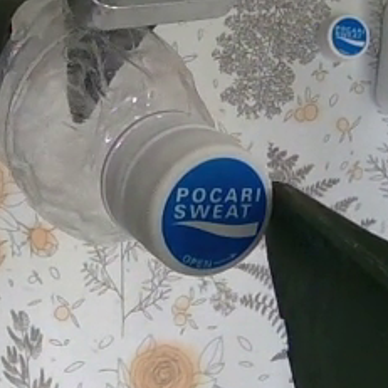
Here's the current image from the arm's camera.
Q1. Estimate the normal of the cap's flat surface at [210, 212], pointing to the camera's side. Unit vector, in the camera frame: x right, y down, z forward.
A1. x=0.41, y=0.26, z=-0.88

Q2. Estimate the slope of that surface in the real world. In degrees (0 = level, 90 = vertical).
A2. 13°.

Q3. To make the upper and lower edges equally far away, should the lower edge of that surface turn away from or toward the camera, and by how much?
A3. Turn it 18° toward the camera.

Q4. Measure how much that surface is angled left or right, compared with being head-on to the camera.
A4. 26° right.

